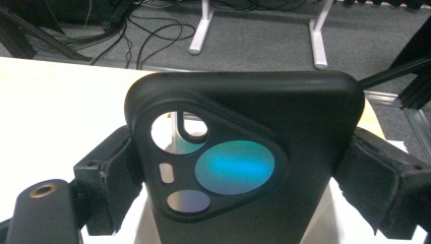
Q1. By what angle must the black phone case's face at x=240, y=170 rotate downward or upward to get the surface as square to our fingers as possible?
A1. Turn it upward by 12°

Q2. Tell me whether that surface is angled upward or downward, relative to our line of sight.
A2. Downward

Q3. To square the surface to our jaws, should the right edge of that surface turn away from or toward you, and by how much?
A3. Turn it toward me by 1°

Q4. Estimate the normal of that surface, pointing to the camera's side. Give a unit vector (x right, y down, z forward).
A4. x=0.02, y=0.49, z=-0.87

